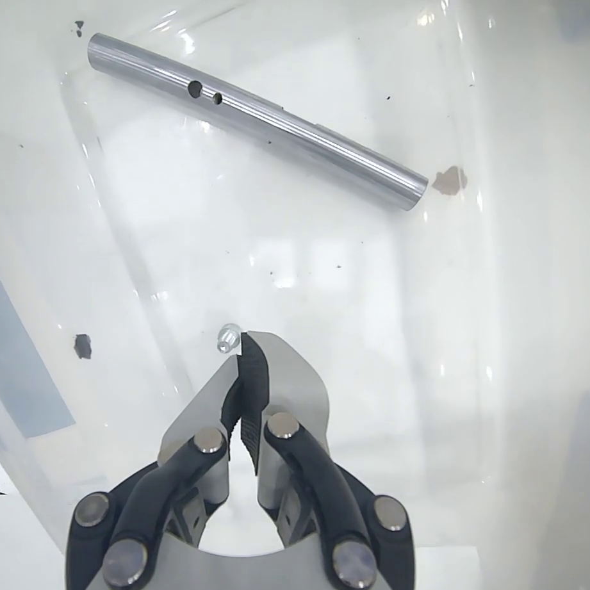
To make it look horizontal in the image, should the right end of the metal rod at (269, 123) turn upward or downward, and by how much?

Turn it 25° upward.

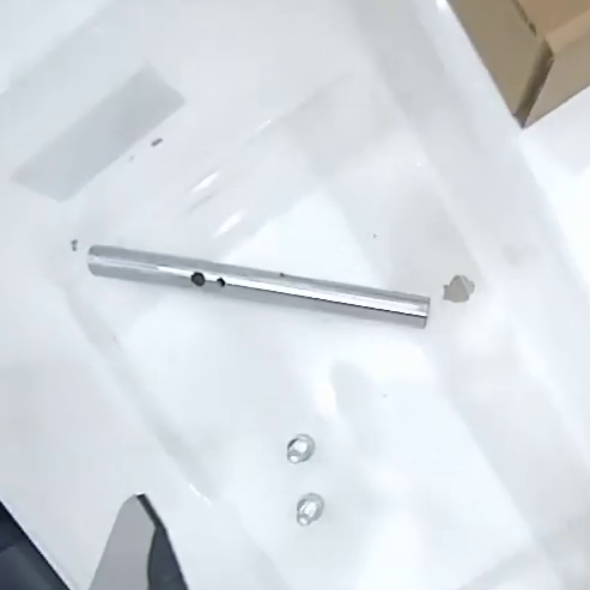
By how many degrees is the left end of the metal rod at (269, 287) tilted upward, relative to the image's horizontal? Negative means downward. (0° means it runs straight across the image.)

9

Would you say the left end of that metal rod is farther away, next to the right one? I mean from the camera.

Yes.

